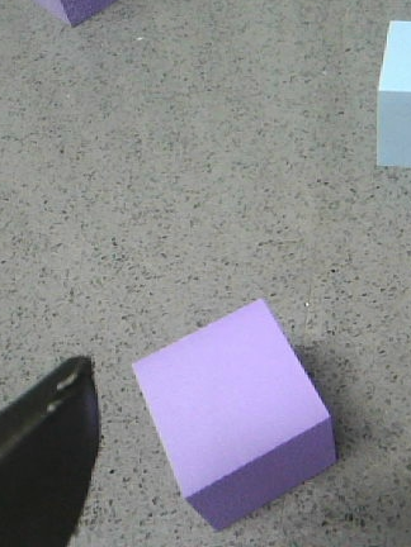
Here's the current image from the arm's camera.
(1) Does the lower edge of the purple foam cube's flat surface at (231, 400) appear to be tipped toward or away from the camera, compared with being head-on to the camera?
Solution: Toward the camera
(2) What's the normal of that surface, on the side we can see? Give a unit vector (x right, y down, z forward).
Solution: [-0.20, -0.51, -0.84]
